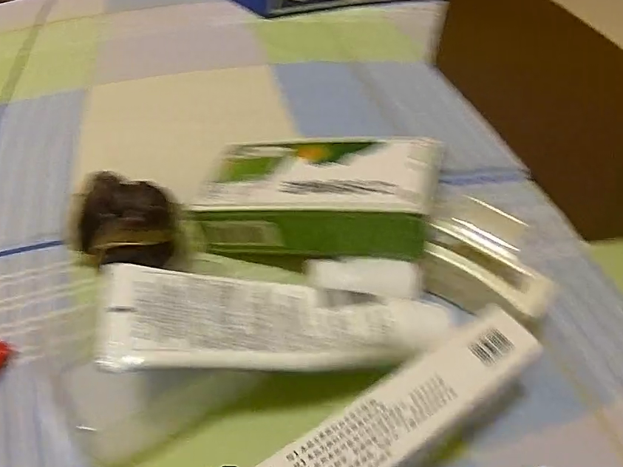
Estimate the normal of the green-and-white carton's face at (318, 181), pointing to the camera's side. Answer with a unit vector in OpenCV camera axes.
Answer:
(-0.22, -0.72, -0.66)
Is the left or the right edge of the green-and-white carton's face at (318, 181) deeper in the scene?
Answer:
left
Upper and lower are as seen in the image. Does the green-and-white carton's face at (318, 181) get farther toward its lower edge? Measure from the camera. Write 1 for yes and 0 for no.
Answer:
0
